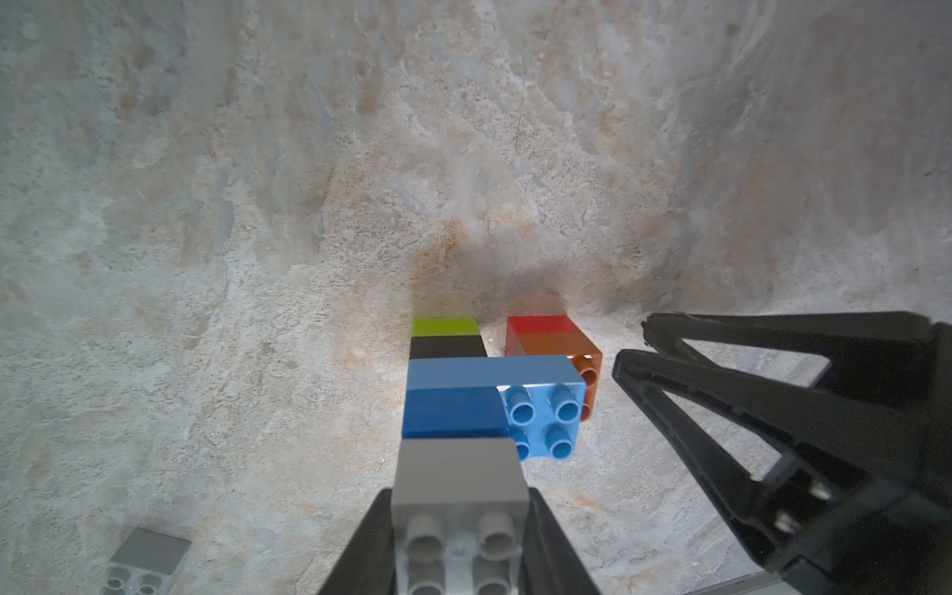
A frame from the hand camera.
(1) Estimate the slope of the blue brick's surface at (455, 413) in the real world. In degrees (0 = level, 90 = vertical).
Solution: 89 deg
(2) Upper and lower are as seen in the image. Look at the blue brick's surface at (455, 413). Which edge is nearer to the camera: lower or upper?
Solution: Lower
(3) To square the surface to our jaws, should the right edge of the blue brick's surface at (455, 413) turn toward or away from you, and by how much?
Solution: Turn it 1 deg toward me
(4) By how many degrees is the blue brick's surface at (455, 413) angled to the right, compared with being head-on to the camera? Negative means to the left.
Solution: 0
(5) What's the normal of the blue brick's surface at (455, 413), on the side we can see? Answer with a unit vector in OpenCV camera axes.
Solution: (0.03, -0.94, -0.34)
